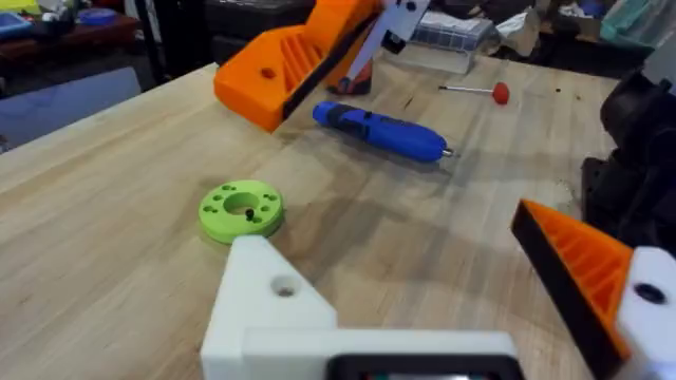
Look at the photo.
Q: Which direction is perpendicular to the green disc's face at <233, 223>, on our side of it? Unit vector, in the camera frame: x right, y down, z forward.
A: (0.03, -0.78, -0.63)
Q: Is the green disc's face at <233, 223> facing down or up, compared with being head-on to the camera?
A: Up
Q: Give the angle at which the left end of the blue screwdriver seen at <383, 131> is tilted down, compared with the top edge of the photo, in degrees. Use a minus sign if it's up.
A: -19
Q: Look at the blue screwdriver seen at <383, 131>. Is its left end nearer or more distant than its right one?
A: More distant
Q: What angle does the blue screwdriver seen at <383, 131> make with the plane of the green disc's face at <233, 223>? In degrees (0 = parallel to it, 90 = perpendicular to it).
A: 1 degree
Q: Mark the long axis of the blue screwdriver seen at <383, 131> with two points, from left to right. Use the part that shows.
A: <314, 108> and <454, 155>
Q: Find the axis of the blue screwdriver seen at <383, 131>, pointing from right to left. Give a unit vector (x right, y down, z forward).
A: (-0.81, -0.36, 0.45)
